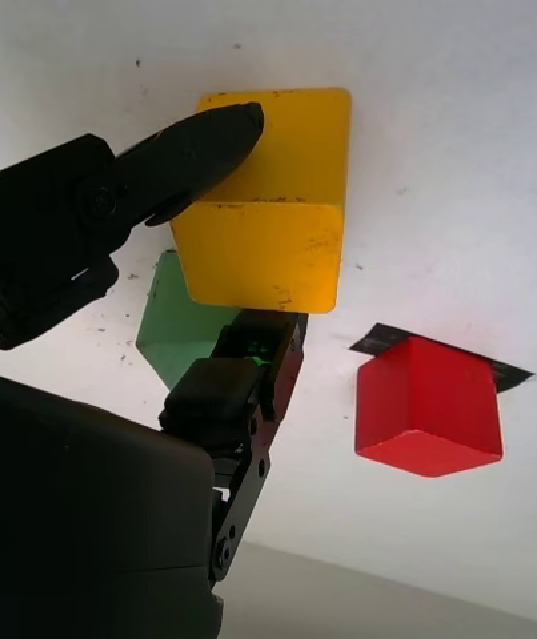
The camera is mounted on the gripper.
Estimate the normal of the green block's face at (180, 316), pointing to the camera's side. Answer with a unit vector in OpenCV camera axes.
x=-0.37, y=-0.50, z=-0.79
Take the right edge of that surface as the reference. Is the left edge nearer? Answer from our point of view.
no
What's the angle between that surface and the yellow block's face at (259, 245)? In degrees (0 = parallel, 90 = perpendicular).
82°
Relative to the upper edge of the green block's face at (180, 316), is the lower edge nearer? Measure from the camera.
yes
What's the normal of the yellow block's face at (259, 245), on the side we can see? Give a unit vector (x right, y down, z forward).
x=-0.15, y=0.78, z=-0.61
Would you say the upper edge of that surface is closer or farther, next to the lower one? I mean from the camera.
closer
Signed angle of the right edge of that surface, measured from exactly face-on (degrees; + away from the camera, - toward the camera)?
-12
